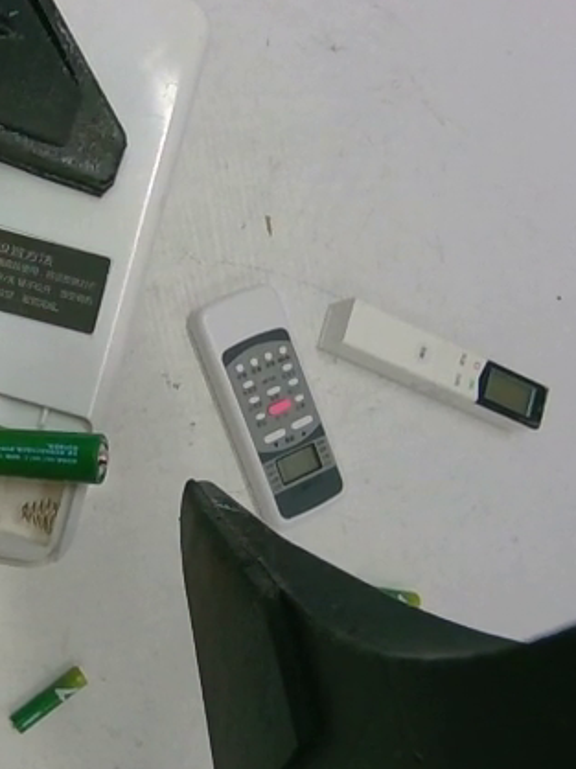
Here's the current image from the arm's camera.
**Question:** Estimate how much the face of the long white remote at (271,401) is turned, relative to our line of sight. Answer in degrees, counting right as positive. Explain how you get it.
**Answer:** Normal (right, down, forward): x=0.51, y=-0.06, z=-0.86
Result: 30

